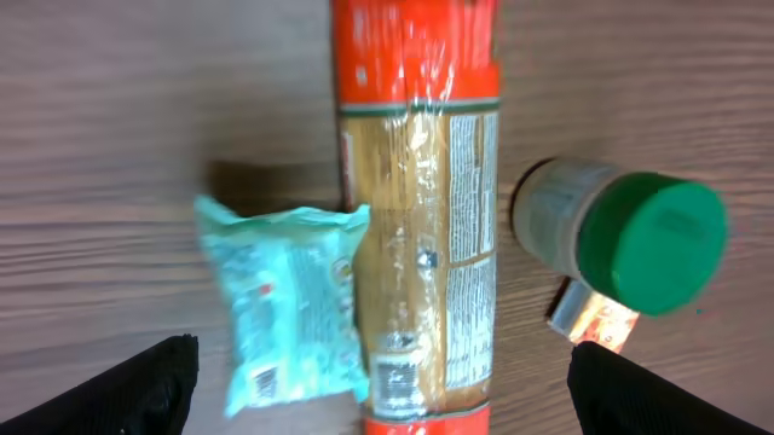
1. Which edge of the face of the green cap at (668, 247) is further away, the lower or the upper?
lower
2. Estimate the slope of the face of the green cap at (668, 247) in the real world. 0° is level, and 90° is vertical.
1°
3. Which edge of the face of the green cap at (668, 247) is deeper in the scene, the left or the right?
right
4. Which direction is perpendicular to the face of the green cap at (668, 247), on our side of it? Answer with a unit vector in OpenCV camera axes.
(0.26, 0.27, -0.93)
